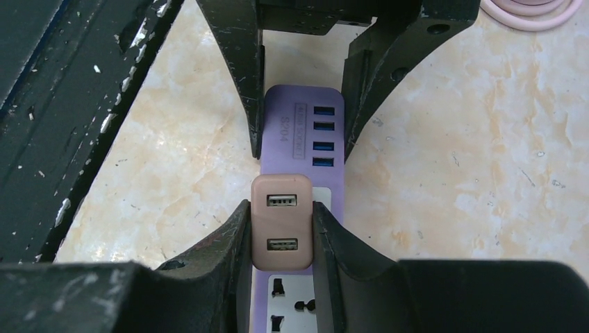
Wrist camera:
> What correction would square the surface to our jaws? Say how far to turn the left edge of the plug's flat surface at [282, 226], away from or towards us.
Turn it 2 degrees away from us.
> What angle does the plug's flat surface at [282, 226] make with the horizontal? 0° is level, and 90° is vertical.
2 degrees.
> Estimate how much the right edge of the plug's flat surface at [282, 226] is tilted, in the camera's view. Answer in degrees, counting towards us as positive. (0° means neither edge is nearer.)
-1
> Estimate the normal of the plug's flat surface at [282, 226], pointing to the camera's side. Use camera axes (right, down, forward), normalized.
[0.05, -0.12, -0.99]
